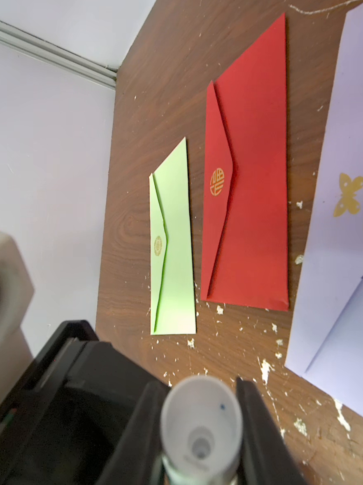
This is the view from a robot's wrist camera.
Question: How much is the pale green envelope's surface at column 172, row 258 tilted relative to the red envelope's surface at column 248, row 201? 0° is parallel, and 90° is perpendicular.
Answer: 0 degrees

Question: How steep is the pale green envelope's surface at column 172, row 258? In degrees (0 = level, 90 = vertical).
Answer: 1 degree

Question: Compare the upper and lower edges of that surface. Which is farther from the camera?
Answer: Upper

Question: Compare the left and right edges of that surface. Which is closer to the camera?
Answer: Right

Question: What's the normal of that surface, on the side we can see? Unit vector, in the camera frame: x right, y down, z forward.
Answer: [-0.86, -0.13, -0.50]

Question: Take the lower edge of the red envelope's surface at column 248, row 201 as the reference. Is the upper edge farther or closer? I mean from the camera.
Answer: Farther

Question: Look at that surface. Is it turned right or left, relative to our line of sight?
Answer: Left

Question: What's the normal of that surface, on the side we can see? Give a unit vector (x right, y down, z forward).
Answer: [-0.85, -0.13, -0.51]

